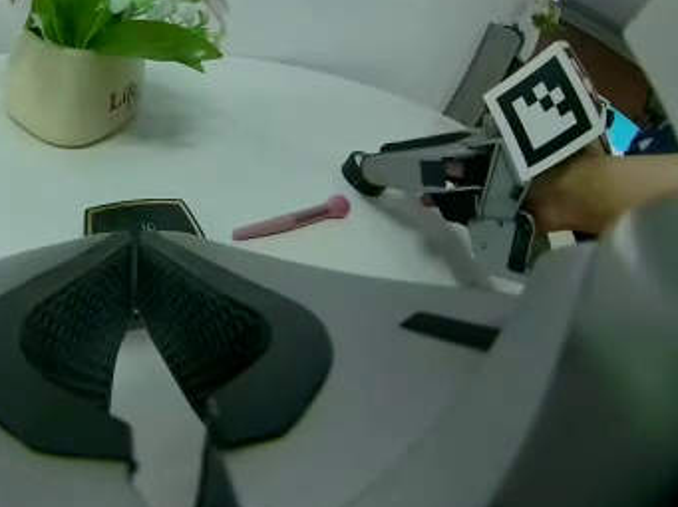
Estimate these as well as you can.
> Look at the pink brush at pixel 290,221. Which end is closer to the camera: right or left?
left
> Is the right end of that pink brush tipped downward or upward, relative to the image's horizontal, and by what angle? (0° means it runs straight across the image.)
16 degrees up
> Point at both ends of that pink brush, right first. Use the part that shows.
349,203 and 232,236
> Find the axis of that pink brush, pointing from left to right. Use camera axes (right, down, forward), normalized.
(0.58, -0.26, 0.77)
